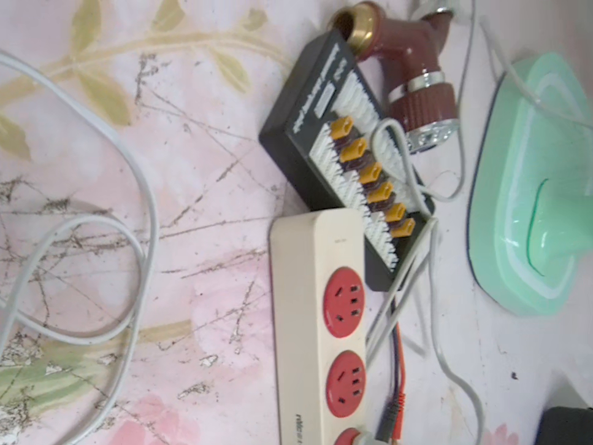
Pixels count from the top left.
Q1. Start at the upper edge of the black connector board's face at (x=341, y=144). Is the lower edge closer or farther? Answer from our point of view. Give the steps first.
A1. Normal (right, down, forward): (0.77, -0.09, -0.63)
Result: Closer.

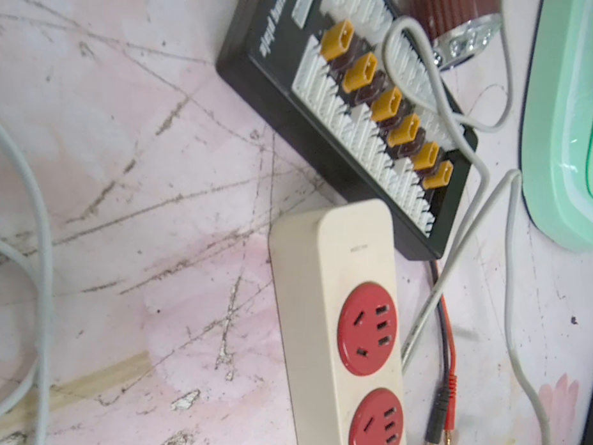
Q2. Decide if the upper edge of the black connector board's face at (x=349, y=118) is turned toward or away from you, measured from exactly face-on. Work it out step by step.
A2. Normal (right, down, forward): (0.69, -0.10, -0.72)
Result: Away from me.

